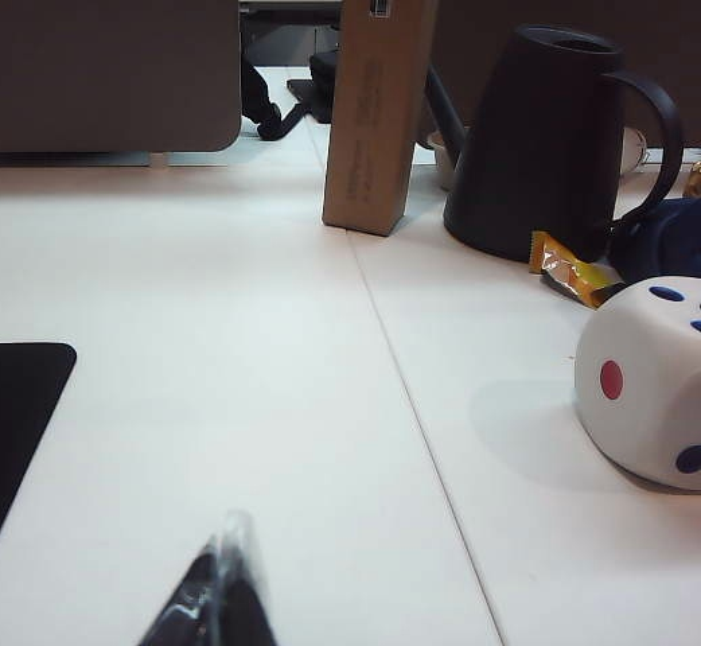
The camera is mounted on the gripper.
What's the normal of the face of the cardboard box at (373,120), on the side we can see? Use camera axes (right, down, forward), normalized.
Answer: (-0.29, 0.46, -0.84)
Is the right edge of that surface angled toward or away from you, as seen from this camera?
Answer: Toward.
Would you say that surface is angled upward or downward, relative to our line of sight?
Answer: Down.
